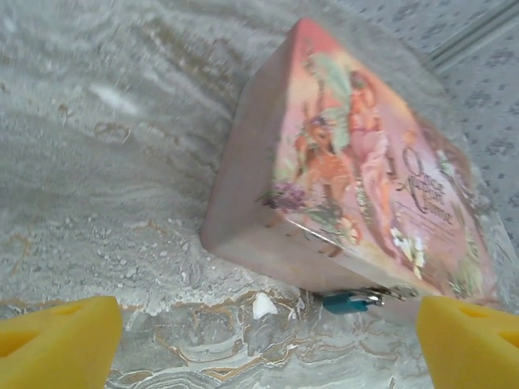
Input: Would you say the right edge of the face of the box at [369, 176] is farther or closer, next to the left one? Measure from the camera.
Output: Farther.
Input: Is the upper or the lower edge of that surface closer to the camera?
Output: Lower.
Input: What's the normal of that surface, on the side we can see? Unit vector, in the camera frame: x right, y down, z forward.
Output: x=0.57, y=-0.34, z=-0.75
